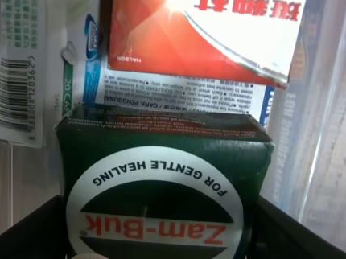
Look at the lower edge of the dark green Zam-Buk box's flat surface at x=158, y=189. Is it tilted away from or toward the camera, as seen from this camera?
Away.
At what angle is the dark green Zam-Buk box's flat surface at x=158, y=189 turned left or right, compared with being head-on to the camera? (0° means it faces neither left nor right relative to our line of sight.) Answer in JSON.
{"direction": "none", "degrees": 0}
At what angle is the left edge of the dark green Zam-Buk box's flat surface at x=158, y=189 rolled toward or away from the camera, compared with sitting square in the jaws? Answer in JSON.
{"direction": "away", "degrees": 2}
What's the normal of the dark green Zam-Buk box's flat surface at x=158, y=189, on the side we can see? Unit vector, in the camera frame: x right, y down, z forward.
x=0.05, y=0.31, z=-0.95
